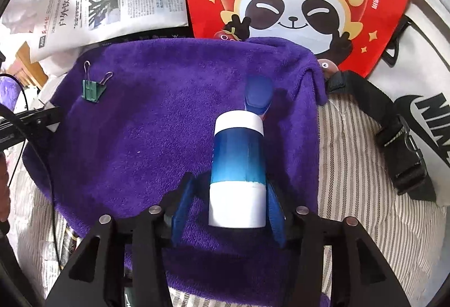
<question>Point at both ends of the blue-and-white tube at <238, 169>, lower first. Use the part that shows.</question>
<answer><239, 228> and <237, 110></answer>
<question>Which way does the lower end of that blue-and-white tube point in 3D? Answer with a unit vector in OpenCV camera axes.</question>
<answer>x=-0.01, y=0.94, z=-0.35</answer>
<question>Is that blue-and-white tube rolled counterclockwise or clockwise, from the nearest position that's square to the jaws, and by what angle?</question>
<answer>0°</answer>
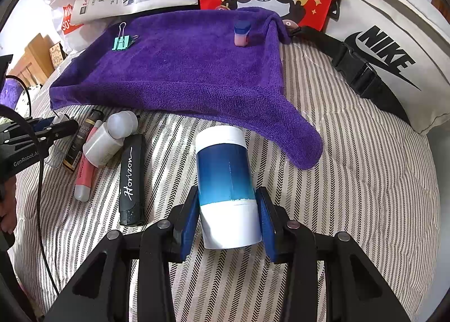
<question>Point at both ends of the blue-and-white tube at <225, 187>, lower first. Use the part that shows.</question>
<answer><234, 247> and <218, 125></answer>
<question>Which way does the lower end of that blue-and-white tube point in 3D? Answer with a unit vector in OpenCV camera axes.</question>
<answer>x=0.13, y=0.94, z=-0.30</answer>
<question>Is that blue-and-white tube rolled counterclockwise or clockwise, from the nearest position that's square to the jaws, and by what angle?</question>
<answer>10° CCW</answer>
